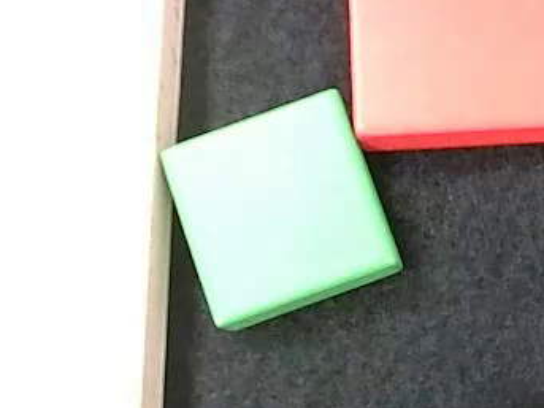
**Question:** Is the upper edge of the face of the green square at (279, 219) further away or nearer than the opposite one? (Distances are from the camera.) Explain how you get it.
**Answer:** Normal (right, down, forward): (-0.30, -0.29, -0.91)
Result: further away

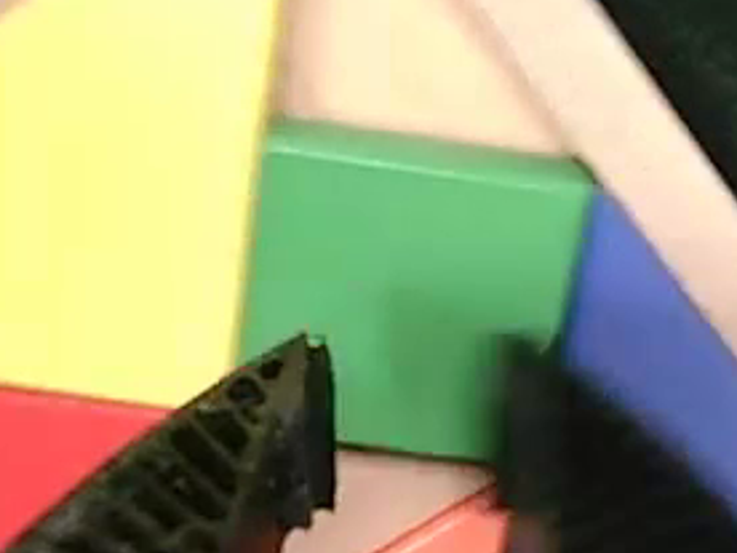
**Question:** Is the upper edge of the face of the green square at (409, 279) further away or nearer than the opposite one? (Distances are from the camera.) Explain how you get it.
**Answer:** Normal (right, down, forward): (-0.11, 0.42, -0.90)
Result: nearer

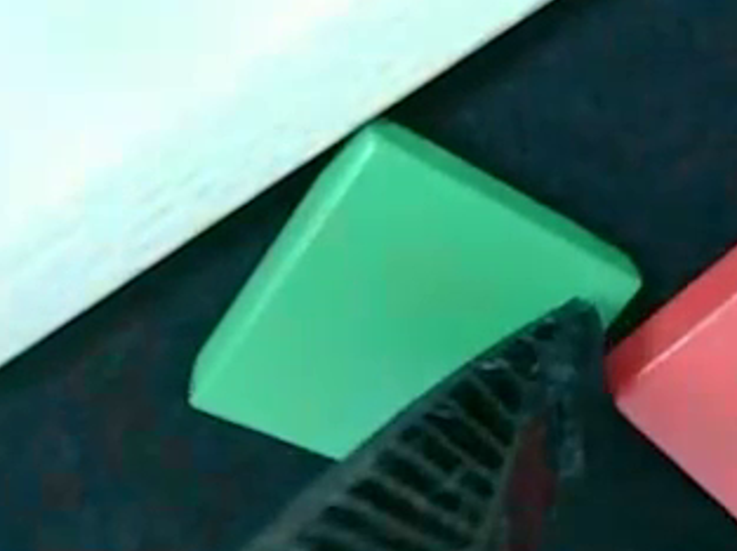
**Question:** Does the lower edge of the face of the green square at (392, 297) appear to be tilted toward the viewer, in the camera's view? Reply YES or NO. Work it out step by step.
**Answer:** Normal (right, down, forward): (-0.14, 0.49, -0.86)
Result: NO

